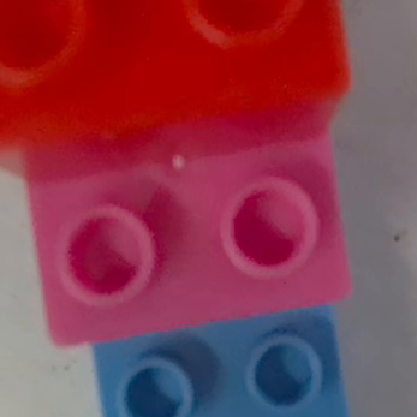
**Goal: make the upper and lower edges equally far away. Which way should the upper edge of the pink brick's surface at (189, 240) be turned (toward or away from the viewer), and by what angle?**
Turn it 1° toward the viewer

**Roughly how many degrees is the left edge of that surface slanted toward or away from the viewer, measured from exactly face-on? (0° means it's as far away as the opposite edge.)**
6° away from the viewer

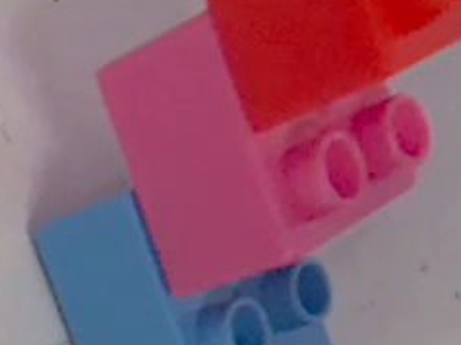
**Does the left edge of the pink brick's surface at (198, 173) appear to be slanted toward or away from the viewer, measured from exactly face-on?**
Away from the viewer

